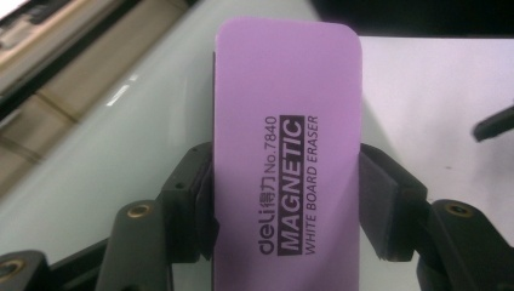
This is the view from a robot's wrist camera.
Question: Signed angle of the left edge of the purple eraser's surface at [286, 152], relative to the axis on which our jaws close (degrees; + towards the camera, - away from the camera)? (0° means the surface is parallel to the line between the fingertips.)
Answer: 4

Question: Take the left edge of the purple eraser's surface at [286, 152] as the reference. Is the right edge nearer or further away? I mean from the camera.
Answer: Further away.

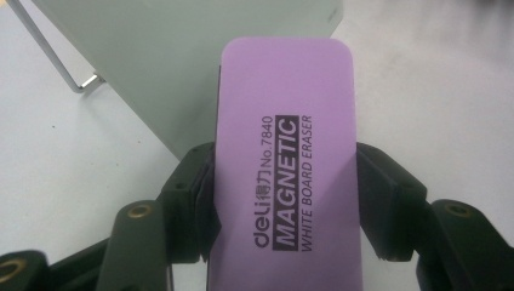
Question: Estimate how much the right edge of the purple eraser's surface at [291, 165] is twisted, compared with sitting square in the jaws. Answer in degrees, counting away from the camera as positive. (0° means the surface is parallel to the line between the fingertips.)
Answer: 1

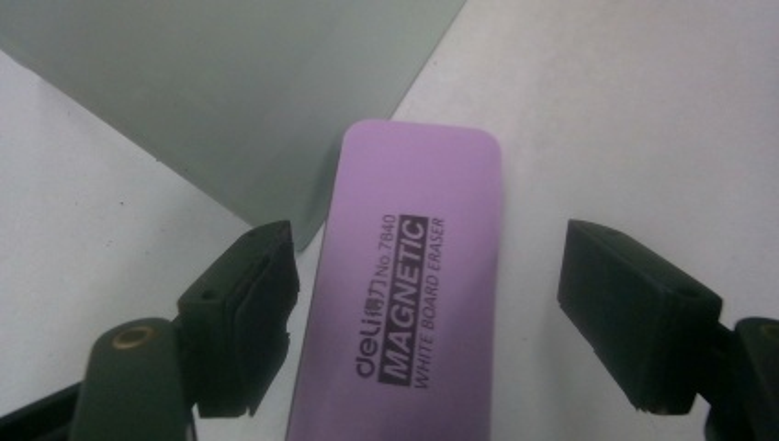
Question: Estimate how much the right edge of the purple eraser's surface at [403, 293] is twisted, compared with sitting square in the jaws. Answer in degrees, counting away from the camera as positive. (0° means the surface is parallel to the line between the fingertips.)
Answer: -1

